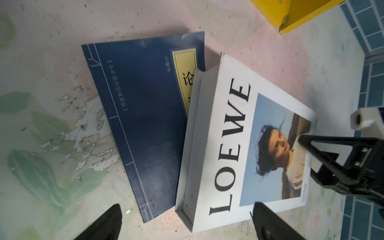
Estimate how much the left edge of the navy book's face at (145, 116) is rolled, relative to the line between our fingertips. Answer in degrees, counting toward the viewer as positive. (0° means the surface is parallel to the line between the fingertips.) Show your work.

Normal (right, down, forward): x=0.46, y=-0.02, z=-0.89
Line between the fingertips: x=1.00, y=0.00, z=0.05
Result: 24

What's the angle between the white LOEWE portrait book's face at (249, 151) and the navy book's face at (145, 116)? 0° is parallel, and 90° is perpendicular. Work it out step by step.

Normal (right, down, forward): x=0.52, y=0.02, z=-0.85
Other normal: x=0.46, y=-0.02, z=-0.89
Result: 5°

